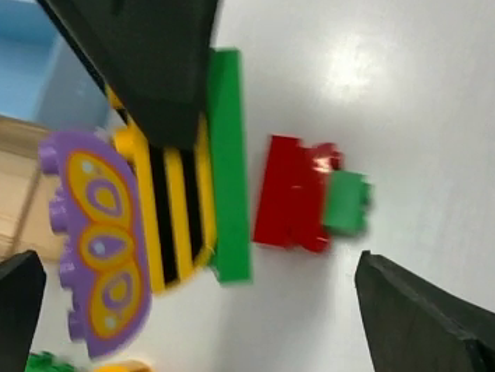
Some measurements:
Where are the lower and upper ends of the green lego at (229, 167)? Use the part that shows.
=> (235, 282) and (224, 49)
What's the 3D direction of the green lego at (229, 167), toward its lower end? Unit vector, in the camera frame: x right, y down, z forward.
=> x=0.04, y=0.97, z=0.24
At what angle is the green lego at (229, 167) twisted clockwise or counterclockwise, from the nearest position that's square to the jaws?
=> 3 deg counterclockwise
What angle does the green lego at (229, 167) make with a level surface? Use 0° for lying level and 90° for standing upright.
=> 26 deg
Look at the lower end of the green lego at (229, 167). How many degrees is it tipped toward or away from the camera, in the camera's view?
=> 12 deg away from the camera
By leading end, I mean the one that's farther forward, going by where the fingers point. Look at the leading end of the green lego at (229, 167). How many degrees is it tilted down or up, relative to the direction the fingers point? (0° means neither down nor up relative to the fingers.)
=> 55 deg up
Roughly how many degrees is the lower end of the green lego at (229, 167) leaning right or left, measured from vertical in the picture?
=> 3 deg right
